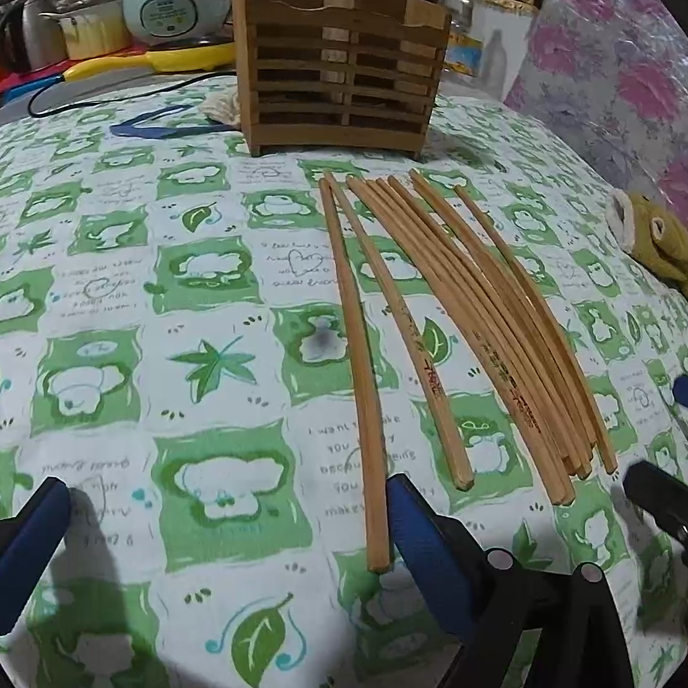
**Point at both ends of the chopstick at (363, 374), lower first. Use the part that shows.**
(379, 573) and (321, 179)

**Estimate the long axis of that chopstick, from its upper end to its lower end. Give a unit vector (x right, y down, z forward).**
[0.11, 0.79, -0.60]

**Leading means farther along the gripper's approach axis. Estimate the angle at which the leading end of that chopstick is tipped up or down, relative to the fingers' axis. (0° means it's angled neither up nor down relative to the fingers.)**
up by 42 deg

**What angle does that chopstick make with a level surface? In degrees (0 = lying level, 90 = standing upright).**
0 deg

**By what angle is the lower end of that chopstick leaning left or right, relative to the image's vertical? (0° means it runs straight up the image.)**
right by 8 deg

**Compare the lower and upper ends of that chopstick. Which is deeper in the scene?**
upper

